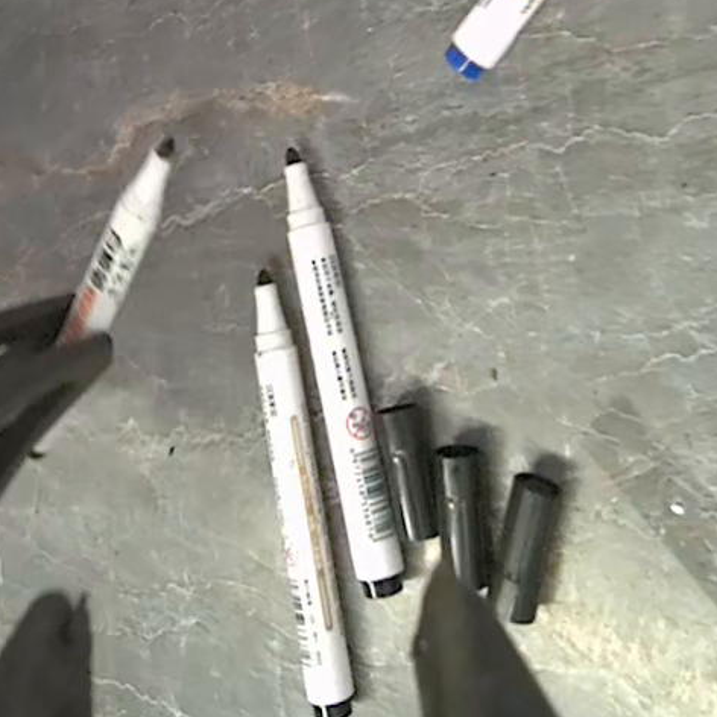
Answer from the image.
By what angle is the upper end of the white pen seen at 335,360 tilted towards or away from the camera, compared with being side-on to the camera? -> 0°
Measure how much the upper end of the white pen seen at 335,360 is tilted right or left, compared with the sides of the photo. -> left by 12°
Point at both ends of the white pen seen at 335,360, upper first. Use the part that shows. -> 290,148 and 384,596
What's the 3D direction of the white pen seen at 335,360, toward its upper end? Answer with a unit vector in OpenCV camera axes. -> (-0.22, -0.98, 0.00)
